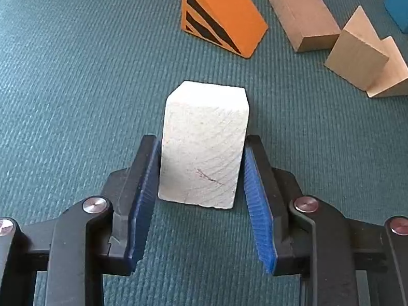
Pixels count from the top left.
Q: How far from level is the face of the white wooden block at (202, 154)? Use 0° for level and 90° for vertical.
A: 48 degrees.
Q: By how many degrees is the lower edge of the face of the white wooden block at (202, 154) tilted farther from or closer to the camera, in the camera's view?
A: Farther by 24 degrees.
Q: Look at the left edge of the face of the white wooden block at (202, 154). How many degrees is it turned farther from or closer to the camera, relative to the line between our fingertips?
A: Farther by 5 degrees.
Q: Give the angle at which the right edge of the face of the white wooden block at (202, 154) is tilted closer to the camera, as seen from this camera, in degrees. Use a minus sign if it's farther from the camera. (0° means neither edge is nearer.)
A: 5
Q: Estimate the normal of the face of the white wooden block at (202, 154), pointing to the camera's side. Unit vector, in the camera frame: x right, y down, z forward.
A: [-0.08, 0.40, -0.91]
